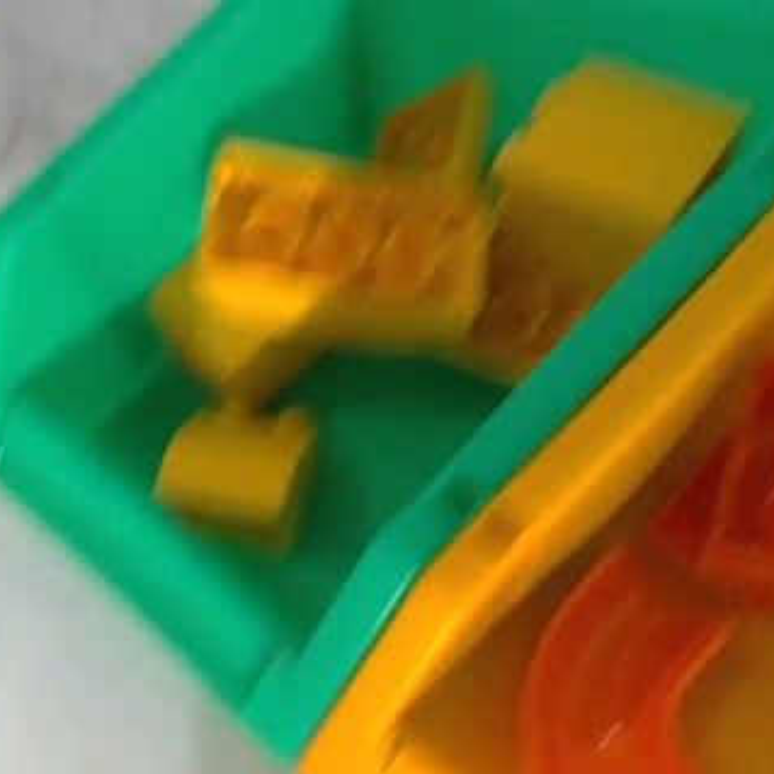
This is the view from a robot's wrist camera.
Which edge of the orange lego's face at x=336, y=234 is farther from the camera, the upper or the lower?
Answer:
The upper edge
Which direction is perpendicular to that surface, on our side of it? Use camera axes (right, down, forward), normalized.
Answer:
[0.05, -0.38, -0.92]
